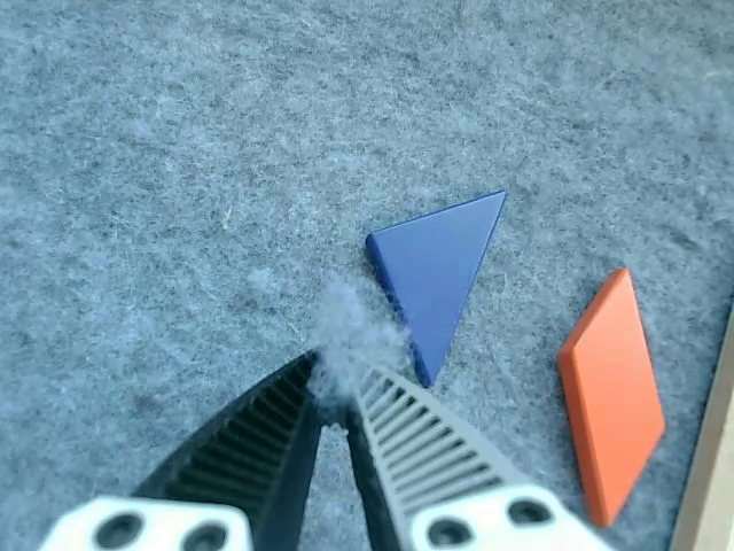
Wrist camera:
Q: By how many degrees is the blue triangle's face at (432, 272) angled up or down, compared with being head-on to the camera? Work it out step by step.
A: Normal (right, down, forward): x=0.15, y=-0.21, z=-0.96
Result: 13 degrees up
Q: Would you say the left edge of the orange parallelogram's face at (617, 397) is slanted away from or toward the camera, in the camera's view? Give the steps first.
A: Normal (right, down, forward): x=0.17, y=-0.22, z=-0.96
Result: toward the camera
